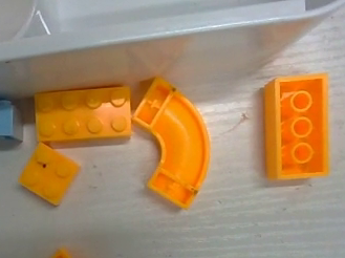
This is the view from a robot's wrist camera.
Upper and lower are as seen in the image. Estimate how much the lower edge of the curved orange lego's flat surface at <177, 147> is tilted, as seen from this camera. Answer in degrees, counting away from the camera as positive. -2
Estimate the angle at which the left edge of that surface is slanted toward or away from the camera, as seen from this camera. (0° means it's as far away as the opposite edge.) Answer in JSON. {"direction": "toward", "degrees": 12}
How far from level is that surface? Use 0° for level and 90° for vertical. 4 degrees
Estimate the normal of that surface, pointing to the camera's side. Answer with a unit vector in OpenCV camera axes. x=0.19, y=-0.08, z=-0.98
